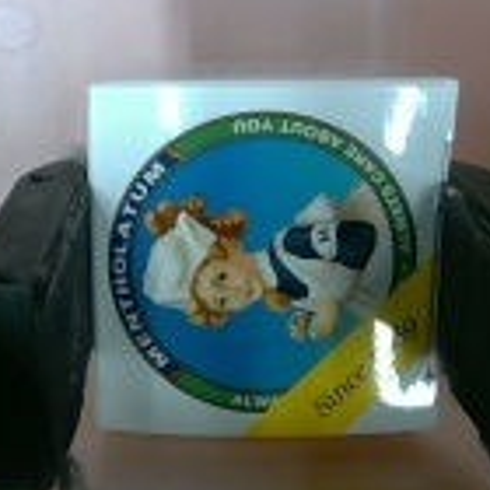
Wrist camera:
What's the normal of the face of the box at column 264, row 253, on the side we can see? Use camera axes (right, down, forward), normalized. (0.04, 0.22, -0.97)
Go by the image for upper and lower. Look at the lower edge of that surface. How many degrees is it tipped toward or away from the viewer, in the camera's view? away from the viewer by 13°
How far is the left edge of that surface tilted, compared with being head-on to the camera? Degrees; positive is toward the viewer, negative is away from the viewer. 4
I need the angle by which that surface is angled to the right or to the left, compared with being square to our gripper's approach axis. to the left by 2°
